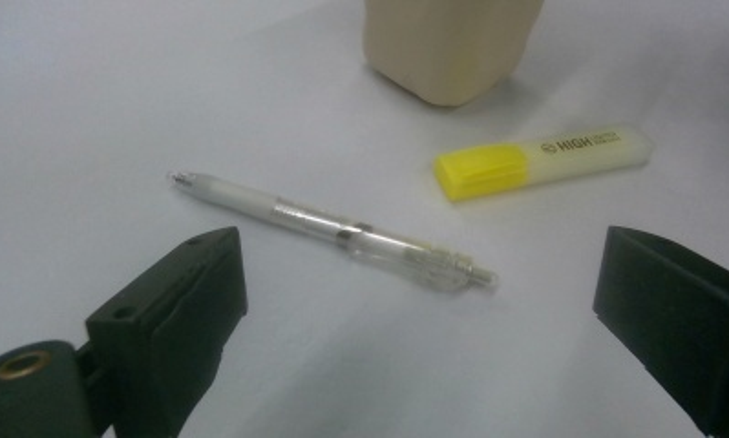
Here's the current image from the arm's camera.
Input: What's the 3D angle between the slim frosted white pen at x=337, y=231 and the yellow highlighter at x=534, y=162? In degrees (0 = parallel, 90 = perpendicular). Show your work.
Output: Ends: right x=495, y=286; left x=169, y=173
Axis, left to right (right, down, forward): x=0.93, y=0.32, z=-0.16
Other ends: right x=652, y=138; left x=437, y=182
Other axis, left to right: x=0.96, y=-0.21, z=0.19
Result: 37°
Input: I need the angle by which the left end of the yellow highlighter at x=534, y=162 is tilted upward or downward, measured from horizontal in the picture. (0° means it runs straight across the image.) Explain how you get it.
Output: Ends: left x=437, y=182; right x=652, y=138
Result: 11° down
